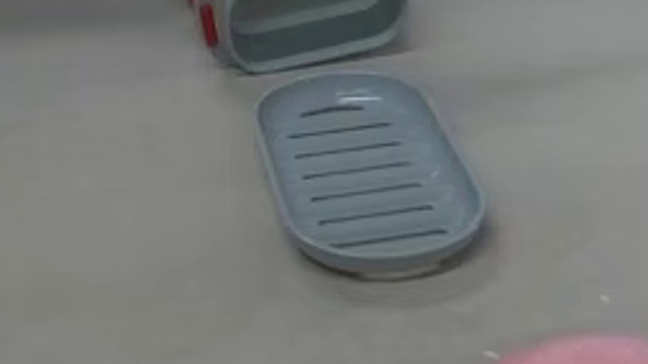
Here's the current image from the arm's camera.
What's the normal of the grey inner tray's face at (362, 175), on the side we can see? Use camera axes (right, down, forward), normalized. (-0.03, -0.83, -0.56)
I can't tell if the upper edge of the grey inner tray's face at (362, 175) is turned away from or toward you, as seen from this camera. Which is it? away
